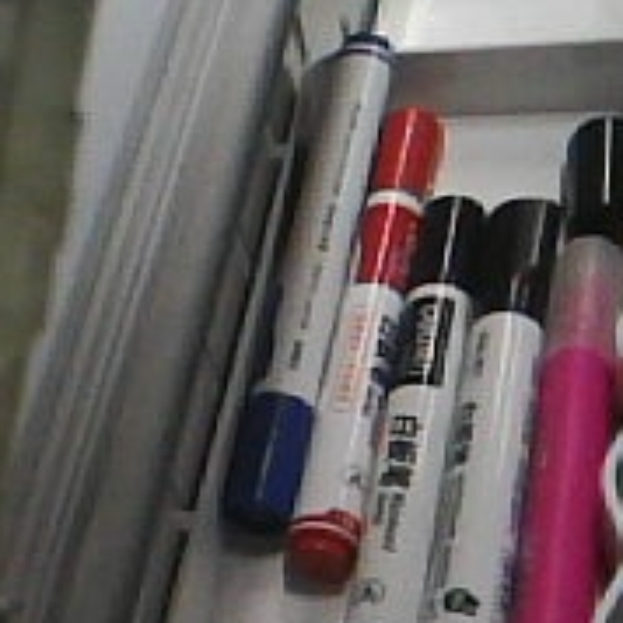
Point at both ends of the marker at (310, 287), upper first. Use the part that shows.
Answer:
(369, 33) and (254, 530)
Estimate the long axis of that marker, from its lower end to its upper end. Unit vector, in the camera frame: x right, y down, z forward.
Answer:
[0.16, -0.77, 0.62]
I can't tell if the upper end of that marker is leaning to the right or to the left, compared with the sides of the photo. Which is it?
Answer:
Right.
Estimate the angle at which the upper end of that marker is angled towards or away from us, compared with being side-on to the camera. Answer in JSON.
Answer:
{"direction": "away", "degrees": 40}
